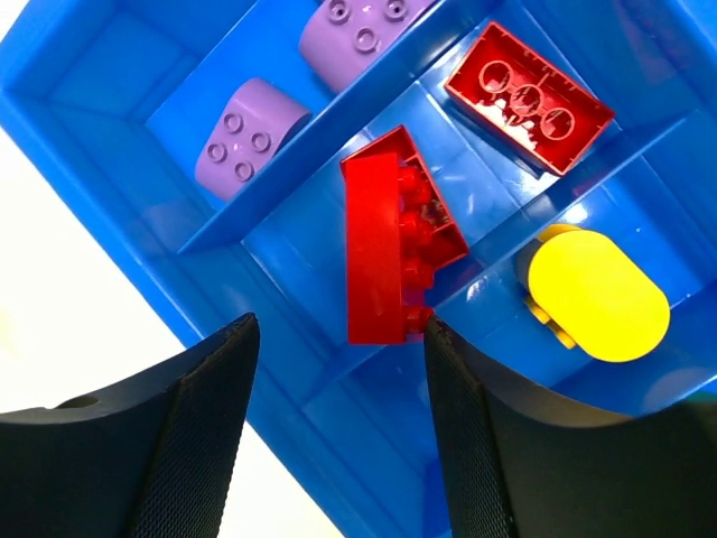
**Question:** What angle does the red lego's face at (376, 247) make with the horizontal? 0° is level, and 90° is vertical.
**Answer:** 14°

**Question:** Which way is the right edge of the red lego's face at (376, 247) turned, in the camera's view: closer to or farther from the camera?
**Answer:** Closer to the camera

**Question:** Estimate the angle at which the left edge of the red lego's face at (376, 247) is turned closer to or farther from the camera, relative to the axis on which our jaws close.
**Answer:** 14° farther from the camera

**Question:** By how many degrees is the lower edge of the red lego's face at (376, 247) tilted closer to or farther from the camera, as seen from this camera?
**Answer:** 6° closer to the camera

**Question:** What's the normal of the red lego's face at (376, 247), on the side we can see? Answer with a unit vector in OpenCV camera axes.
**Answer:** x=-0.25, y=-0.05, z=-0.97

